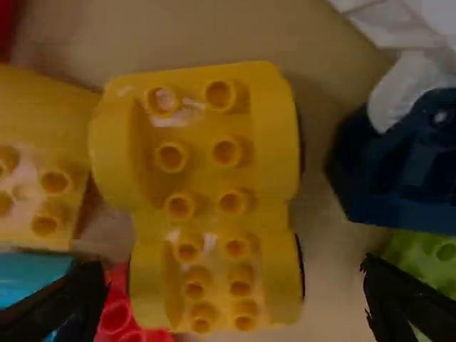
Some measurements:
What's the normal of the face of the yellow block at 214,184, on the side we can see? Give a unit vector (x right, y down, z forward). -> (-0.03, 0.26, -0.96)
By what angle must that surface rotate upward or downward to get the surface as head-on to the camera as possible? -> turn it up by 18°
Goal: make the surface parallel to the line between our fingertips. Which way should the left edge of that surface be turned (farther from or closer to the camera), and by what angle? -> turn it closer to the camera by 1°
